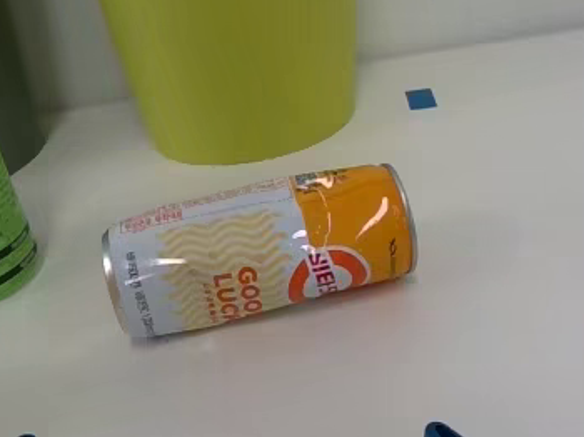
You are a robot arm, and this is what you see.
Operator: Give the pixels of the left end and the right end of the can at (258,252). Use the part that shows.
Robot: (107,285) and (411,218)
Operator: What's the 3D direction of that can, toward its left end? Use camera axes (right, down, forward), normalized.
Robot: [-0.97, 0.21, -0.13]
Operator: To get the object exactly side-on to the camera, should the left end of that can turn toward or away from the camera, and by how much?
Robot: turn it 4 degrees away from the camera
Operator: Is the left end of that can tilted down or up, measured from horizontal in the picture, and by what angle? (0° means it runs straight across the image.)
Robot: 12 degrees down
